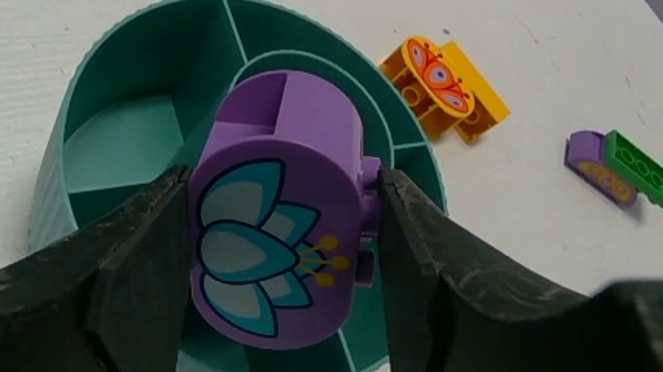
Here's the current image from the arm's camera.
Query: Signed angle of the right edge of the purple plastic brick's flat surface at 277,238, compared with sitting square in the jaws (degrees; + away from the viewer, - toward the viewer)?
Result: -5
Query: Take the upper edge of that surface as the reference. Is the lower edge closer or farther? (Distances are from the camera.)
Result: Farther.
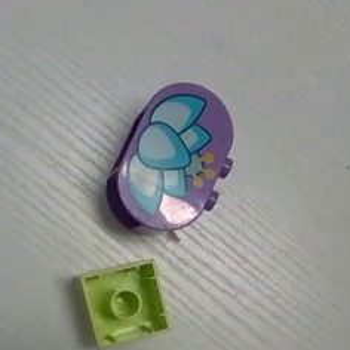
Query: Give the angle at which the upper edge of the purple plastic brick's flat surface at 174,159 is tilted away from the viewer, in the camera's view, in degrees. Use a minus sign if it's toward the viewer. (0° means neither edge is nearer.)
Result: 12
